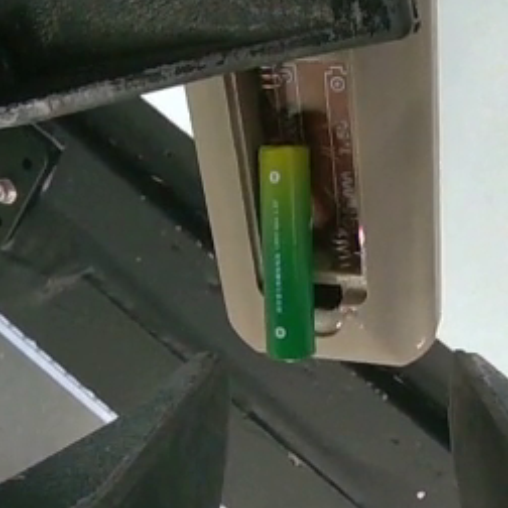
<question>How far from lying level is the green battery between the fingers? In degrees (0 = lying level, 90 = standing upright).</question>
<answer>3 degrees</answer>
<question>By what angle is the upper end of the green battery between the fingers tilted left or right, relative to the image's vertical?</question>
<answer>Left by 3 degrees</answer>
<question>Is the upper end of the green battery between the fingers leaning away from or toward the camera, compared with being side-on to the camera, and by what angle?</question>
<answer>Toward by 17 degrees</answer>
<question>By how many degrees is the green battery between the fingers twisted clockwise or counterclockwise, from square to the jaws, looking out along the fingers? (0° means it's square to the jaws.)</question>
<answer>Counterclockwise by 2 degrees</answer>
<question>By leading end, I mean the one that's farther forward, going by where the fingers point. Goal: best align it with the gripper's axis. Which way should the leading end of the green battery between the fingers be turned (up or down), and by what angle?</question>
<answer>Turn it down by 58 degrees</answer>
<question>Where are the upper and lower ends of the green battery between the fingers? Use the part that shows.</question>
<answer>(281, 145) and (294, 360)</answer>
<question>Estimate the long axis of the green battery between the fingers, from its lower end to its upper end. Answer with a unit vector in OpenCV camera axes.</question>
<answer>x=-0.07, y=-0.96, z=-0.29</answer>
